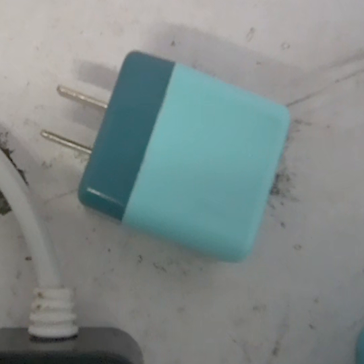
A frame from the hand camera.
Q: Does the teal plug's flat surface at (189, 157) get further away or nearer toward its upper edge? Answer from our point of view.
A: further away
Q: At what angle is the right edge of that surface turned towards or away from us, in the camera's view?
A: 10° away
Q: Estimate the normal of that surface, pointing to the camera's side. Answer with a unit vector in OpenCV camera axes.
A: x=0.16, y=-0.13, z=-0.98
